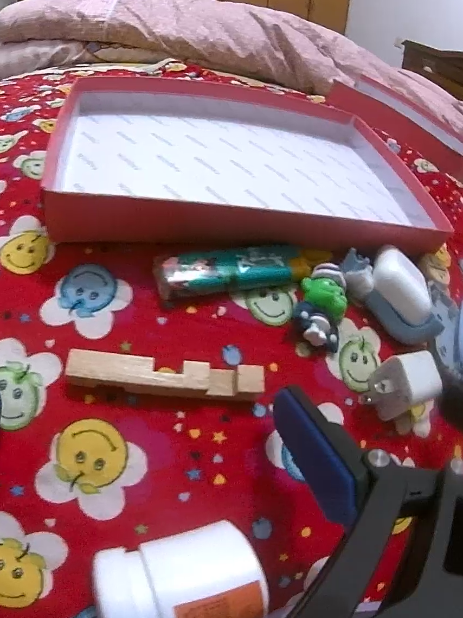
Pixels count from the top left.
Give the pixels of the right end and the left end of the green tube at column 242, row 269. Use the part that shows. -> column 330, row 260 and column 154, row 279
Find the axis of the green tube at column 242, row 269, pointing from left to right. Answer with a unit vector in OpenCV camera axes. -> x=0.90, y=-0.13, z=0.42
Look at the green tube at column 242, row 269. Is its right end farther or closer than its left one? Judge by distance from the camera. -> Farther
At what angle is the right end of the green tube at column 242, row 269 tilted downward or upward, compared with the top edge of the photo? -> 6 deg up
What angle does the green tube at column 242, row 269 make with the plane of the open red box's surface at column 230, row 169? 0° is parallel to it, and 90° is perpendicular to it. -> 1 deg
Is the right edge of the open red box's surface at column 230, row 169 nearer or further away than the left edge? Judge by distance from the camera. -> Further away
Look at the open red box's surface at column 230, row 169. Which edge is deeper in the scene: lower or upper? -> Upper
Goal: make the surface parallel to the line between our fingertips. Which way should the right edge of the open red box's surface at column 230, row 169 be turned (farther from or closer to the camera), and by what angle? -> Turn it 2 deg closer to the camera
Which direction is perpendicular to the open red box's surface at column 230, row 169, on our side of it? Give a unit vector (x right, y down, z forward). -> x=0.28, y=-0.54, z=-0.80
